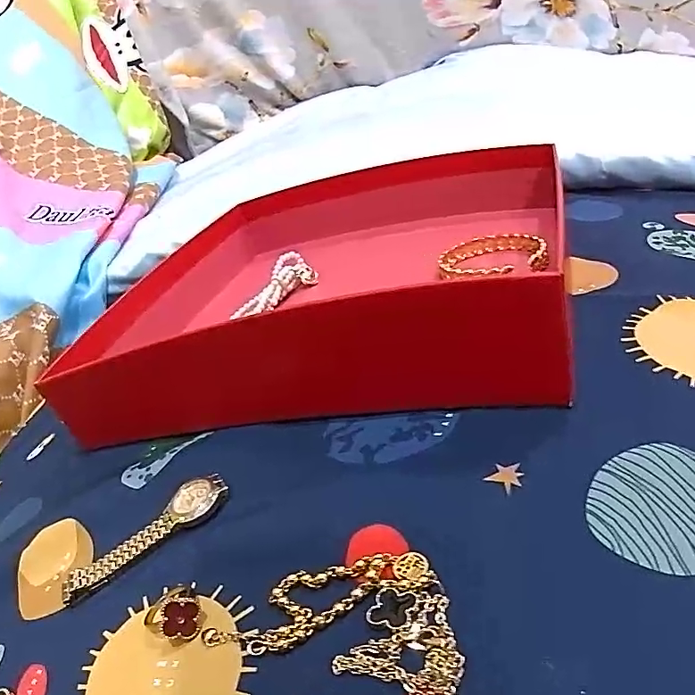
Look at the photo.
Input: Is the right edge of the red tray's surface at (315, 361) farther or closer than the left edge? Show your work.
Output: Normal (right, down, forward): (-0.27, 0.57, -0.78)
Result: closer
